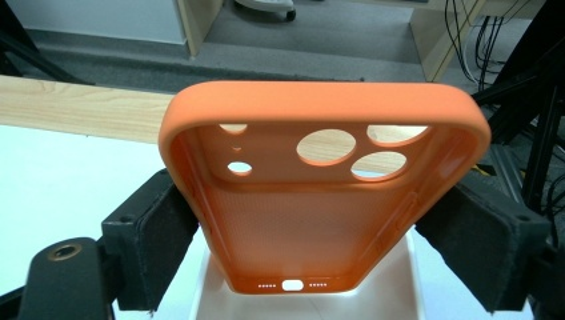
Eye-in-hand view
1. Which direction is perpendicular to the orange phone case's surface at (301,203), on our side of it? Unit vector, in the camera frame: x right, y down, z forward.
(0.01, 0.76, -0.65)
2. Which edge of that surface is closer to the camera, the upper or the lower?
Upper
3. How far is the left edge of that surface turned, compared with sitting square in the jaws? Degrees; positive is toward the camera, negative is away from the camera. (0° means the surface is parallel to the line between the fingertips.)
1
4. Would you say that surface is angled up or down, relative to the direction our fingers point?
Down
